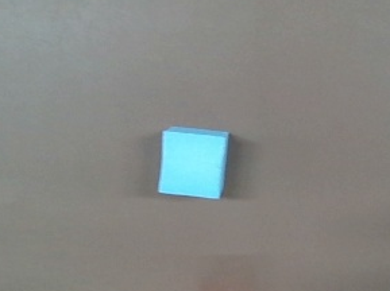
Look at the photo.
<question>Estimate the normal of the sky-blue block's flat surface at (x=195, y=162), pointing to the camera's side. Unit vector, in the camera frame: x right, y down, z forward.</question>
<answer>[-0.14, -0.03, -0.99]</answer>
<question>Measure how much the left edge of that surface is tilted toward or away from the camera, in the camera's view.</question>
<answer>away from the camera by 8°</answer>
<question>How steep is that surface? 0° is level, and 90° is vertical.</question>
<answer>8°</answer>
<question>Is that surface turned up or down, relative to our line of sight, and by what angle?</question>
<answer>0°</answer>
